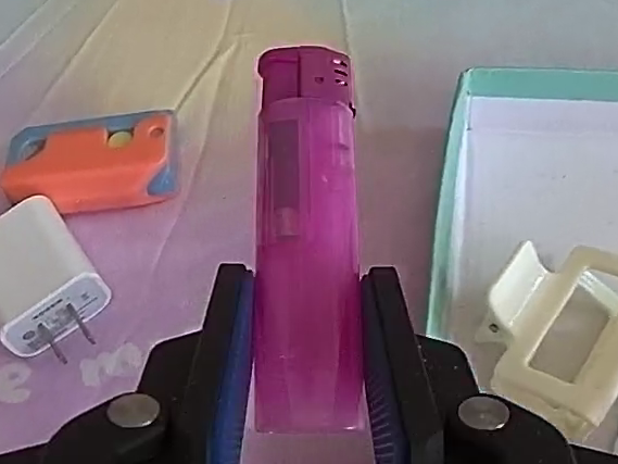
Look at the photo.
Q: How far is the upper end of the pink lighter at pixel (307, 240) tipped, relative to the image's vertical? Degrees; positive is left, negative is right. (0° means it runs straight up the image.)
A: 1
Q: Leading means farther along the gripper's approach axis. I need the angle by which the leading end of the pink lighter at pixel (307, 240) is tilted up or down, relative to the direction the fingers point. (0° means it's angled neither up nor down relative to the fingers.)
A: 45° up
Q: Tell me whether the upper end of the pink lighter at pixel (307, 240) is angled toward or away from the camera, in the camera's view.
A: away
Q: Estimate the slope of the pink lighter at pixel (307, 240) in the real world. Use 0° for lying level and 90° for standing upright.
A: 13°
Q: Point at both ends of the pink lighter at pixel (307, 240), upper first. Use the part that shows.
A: (304, 47) and (309, 431)
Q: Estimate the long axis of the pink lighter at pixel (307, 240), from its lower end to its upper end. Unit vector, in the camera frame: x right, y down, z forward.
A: (-0.02, -0.94, 0.33)
